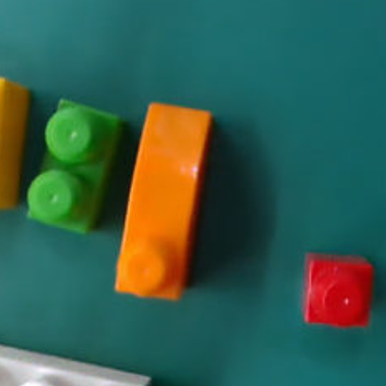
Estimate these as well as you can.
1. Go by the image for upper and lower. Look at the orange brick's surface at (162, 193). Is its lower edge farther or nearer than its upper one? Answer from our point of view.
nearer
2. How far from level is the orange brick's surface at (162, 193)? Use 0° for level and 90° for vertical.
14°
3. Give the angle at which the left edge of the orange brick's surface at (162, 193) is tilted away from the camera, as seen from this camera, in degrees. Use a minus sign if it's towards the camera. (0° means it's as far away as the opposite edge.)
2
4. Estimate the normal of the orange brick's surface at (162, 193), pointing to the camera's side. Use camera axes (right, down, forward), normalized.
(0.01, -0.20, -0.98)
